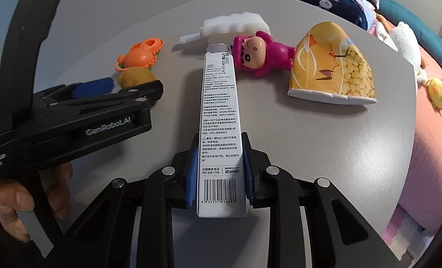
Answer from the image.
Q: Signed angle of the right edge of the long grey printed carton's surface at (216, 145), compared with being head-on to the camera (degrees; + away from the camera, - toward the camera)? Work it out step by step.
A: Normal (right, down, forward): x=-0.09, y=-0.46, z=-0.89
Result: -7
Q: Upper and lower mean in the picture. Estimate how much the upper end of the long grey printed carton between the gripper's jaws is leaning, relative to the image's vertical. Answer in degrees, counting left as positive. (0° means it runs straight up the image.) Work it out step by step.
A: Ends: upper (217, 44); lower (223, 218)
Result: 2
